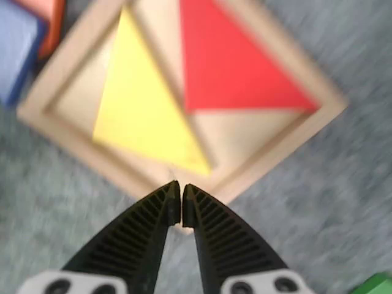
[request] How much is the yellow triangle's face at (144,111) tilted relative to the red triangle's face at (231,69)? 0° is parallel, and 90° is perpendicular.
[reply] 1°
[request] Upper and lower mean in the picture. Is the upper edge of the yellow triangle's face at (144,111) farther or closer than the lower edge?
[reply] closer
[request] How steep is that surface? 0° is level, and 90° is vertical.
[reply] 2°
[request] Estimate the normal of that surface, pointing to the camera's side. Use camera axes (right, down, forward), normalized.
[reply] [-0.05, 0.44, -0.90]
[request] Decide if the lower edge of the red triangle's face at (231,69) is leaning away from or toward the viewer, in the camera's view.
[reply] away
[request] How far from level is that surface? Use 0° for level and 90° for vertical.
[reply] 2°
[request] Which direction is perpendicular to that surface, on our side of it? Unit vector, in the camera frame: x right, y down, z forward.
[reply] [-0.05, 0.42, -0.91]
